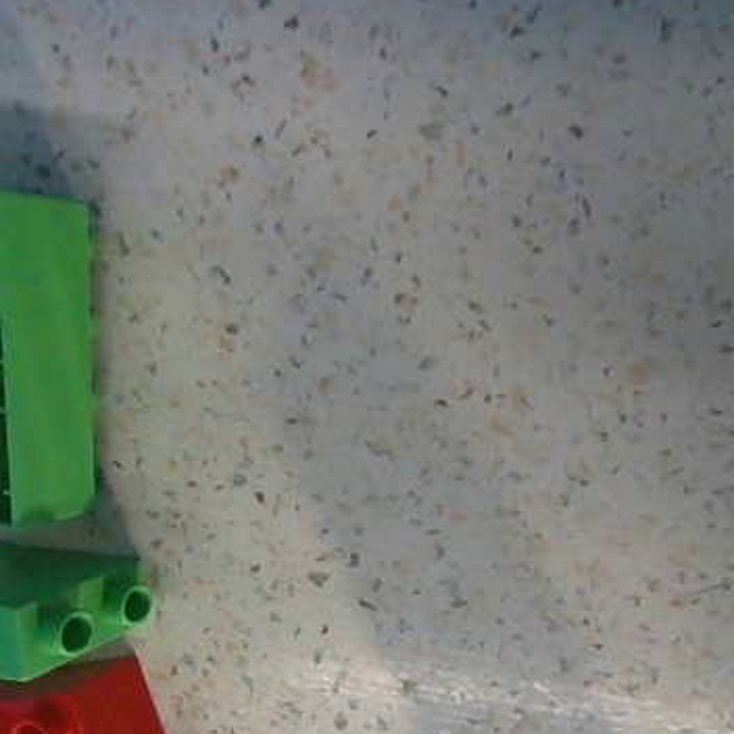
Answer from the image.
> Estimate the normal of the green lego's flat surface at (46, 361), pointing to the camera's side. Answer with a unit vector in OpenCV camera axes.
x=0.87, y=0.14, z=-0.48
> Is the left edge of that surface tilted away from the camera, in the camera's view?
no
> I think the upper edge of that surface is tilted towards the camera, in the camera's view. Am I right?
yes
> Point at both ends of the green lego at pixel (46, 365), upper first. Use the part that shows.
(40, 195) and (51, 528)
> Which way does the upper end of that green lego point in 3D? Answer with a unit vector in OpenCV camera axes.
x=0.09, y=-0.99, z=-0.12
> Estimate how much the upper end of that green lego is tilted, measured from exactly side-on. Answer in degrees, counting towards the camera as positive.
9
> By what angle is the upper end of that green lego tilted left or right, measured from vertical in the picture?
2° left
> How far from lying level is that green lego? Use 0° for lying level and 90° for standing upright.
1°
